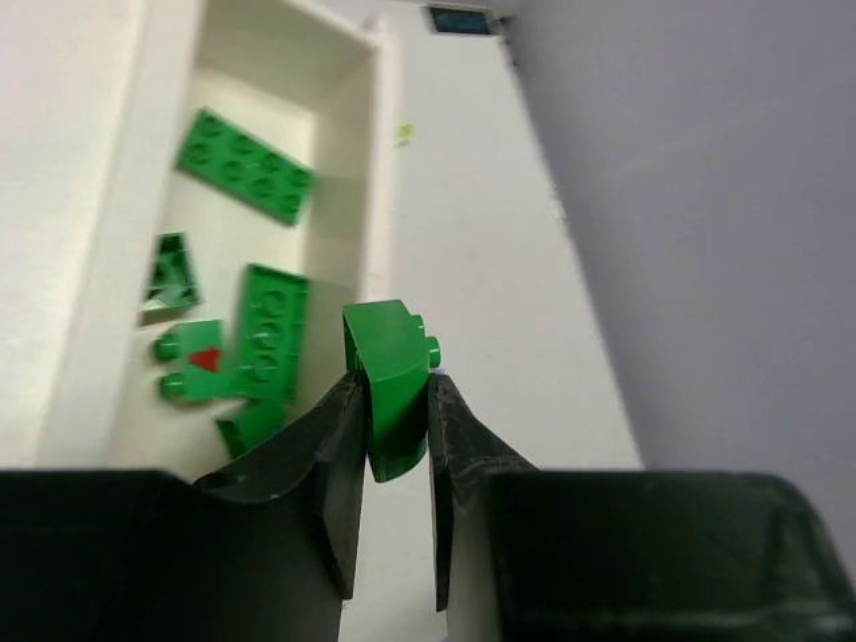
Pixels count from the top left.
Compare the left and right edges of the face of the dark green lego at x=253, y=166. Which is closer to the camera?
Left.
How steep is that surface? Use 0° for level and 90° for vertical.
4 deg.
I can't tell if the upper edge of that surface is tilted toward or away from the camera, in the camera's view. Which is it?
Away.
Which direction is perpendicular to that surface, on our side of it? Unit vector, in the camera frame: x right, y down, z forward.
(0.58, -0.10, -0.81)
